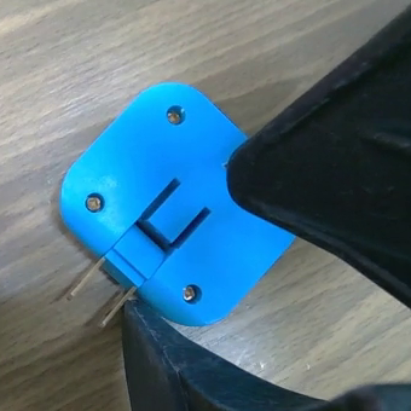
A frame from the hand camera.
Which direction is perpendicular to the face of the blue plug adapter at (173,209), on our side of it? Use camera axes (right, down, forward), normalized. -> x=0.33, y=-0.10, z=-0.94
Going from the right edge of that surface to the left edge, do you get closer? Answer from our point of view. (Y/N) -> Y
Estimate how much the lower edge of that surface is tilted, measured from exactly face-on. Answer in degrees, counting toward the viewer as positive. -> 5
